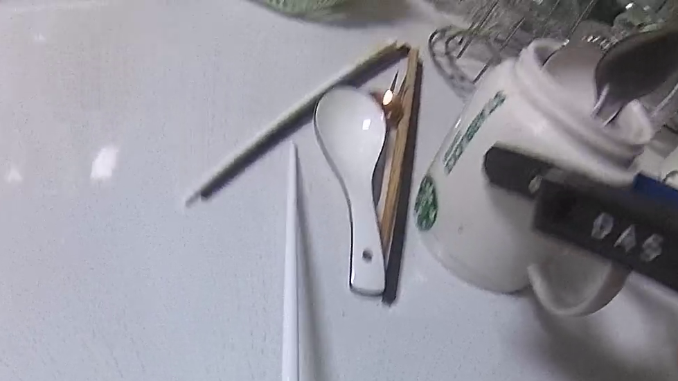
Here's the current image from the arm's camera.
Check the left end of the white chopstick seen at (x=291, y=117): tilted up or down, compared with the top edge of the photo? down
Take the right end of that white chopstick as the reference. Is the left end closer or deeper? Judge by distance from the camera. closer
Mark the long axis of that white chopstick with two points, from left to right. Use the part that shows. (x=187, y=206) and (x=402, y=38)
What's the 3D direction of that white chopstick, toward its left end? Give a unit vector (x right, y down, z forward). (-0.51, 0.55, -0.66)
